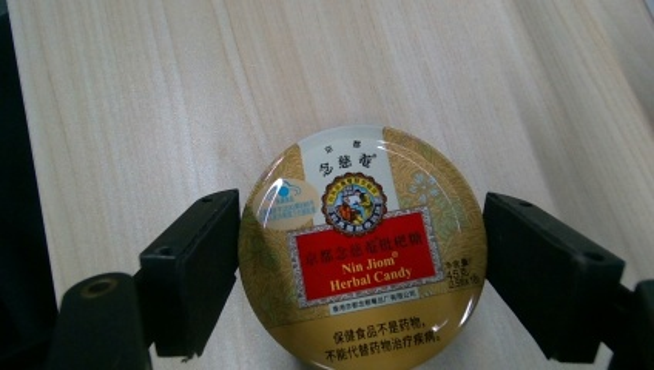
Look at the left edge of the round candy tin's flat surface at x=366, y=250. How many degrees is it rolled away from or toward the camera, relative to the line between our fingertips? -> Away from the camera by 1 degree.
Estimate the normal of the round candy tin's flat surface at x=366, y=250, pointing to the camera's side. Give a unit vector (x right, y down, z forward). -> (0.00, -0.10, -1.00)
